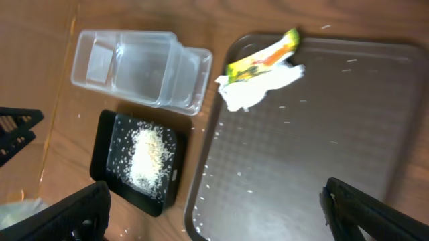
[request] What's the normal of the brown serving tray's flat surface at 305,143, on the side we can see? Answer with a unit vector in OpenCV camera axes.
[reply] x=-0.50, y=-0.08, z=-0.86
